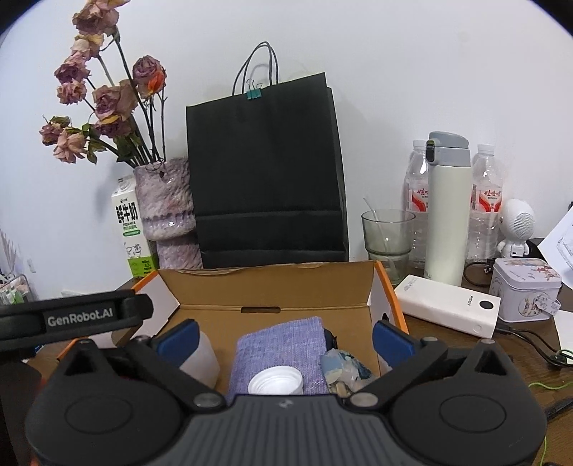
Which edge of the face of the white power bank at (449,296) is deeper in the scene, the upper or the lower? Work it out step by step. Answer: Normal (right, down, forward): x=-0.17, y=-0.93, z=-0.32
Result: upper
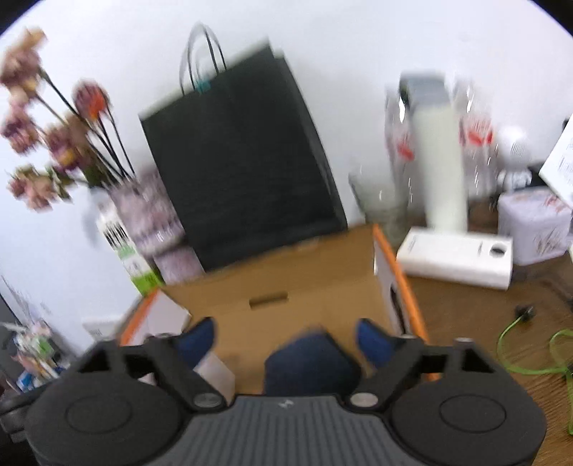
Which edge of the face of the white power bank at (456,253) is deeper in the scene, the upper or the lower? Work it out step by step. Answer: Normal (right, down, forward): x=-0.41, y=-0.80, z=-0.44
Result: upper
